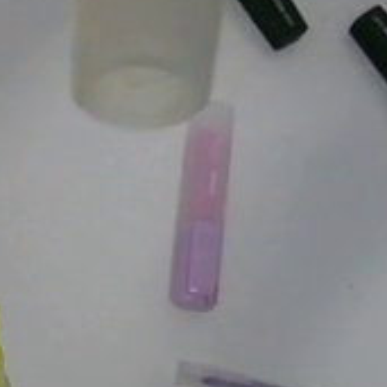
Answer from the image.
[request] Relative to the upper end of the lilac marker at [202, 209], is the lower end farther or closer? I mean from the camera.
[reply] Closer
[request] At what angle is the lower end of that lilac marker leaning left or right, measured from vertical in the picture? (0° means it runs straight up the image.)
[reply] Left by 5 degrees
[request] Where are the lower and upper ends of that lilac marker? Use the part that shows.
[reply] [193, 309] and [211, 102]
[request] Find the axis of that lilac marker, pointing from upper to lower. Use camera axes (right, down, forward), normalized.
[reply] (-0.06, 0.84, -0.54)
